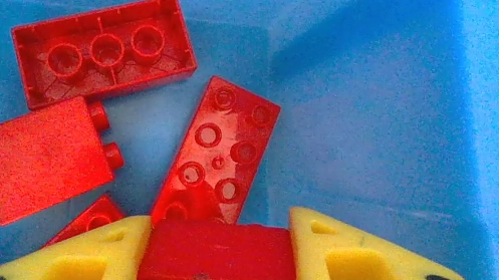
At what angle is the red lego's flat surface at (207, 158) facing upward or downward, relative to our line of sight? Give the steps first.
Normal (right, down, forward): (0.26, -0.08, -0.96)
Result: 2 deg upward.

